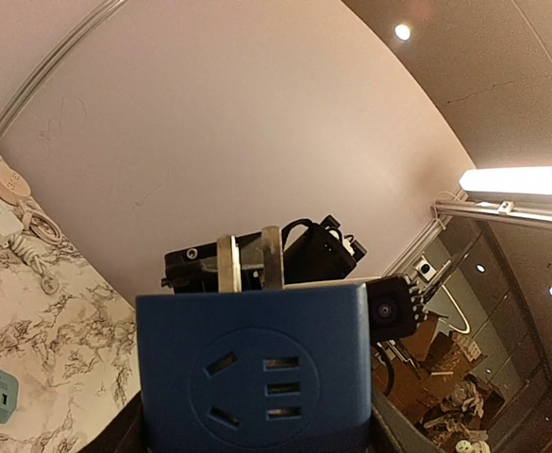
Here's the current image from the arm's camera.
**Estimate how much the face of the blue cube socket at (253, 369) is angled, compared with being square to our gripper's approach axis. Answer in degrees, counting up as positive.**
36

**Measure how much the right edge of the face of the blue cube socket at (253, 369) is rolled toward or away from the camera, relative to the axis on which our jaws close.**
0 deg

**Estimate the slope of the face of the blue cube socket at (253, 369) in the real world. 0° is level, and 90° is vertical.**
81 deg

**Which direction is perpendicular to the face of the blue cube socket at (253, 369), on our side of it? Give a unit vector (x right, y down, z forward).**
(0.05, -0.22, -0.97)

